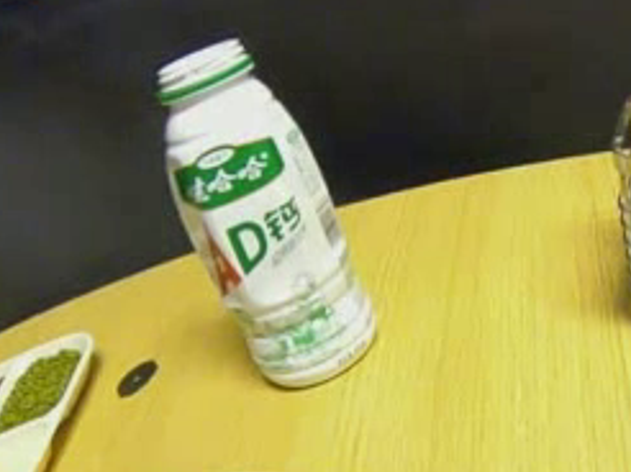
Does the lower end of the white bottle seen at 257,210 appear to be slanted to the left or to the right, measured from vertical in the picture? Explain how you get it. Ends: lower 334,373; upper 199,49
Result: right
